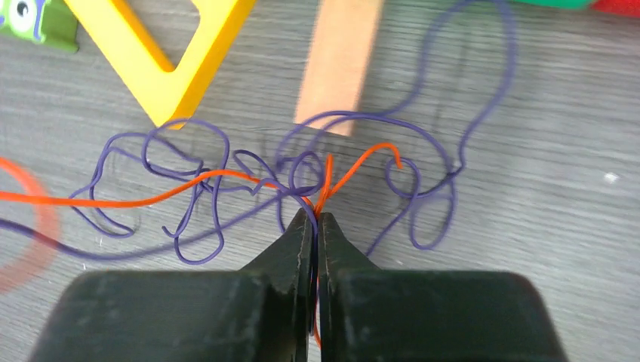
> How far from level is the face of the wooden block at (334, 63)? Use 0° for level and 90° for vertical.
0 degrees
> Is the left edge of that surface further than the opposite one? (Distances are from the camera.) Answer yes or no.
Yes
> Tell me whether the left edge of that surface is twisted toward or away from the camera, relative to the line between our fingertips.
Away from the camera
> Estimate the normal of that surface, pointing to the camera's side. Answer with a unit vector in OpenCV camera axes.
[-0.25, 0.10, -0.96]
